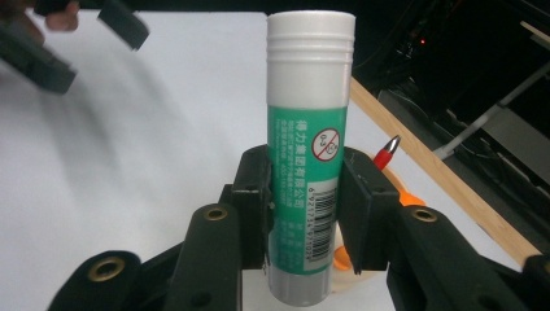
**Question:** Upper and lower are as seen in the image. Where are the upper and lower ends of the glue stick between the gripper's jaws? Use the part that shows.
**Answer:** x=309, y=11 and x=299, y=306

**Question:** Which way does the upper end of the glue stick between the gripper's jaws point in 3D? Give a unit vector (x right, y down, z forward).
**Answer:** [0.00, -0.96, -0.28]

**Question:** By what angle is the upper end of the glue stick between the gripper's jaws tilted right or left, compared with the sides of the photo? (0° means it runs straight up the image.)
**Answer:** 2 degrees right

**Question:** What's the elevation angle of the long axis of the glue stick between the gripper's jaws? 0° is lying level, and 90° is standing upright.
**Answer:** 52 degrees

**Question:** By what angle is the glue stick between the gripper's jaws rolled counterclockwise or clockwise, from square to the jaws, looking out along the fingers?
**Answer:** 0 degrees

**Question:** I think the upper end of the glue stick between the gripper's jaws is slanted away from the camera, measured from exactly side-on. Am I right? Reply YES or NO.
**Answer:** NO

